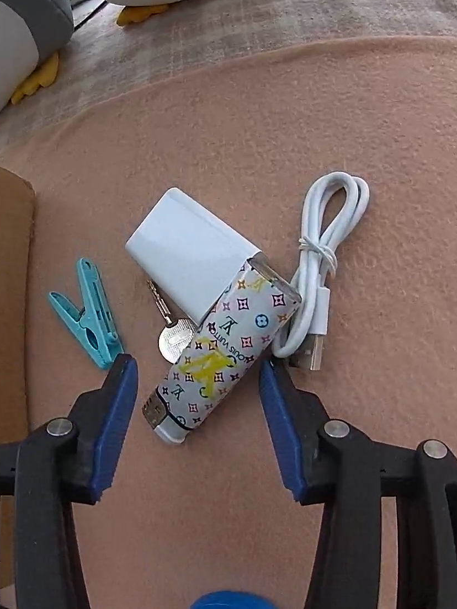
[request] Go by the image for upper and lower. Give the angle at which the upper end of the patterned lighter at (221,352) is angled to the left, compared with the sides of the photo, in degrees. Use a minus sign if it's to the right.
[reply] -36
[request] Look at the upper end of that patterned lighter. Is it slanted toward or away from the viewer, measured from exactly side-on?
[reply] Toward
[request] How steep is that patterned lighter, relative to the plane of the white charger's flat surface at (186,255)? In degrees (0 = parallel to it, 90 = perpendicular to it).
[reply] 16°
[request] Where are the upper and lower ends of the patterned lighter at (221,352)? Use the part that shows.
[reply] (281,266) and (157,435)
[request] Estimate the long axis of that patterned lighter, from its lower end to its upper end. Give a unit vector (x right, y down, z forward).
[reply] [0.52, -0.77, -0.36]
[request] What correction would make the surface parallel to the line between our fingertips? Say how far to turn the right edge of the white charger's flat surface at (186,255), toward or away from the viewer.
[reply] Turn it 23° away from the viewer
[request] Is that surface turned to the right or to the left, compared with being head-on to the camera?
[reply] Left
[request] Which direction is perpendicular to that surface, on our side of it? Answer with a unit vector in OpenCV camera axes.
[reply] [-0.30, -0.10, -0.95]
